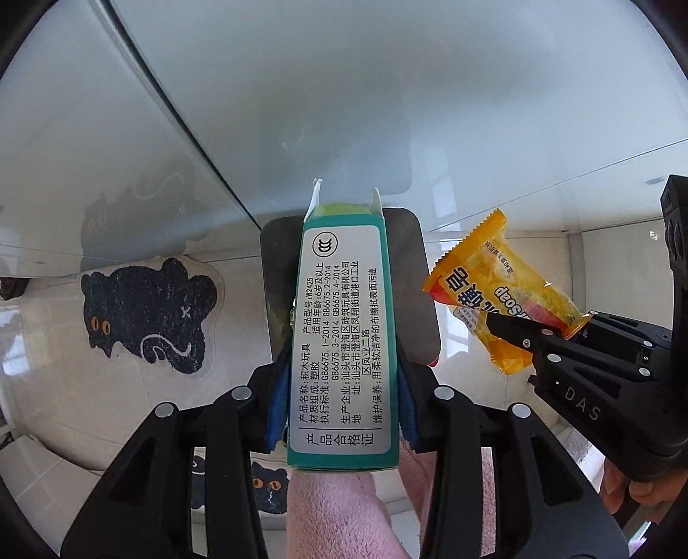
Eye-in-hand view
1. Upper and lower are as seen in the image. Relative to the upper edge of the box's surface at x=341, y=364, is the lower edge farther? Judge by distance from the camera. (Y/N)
N
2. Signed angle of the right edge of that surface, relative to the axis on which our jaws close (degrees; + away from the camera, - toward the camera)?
-3
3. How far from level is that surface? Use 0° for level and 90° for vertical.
33°
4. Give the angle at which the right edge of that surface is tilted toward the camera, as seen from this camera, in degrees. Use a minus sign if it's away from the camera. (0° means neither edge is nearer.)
3
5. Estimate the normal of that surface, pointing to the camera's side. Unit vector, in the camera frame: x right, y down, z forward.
x=-0.05, y=-0.52, z=-0.86
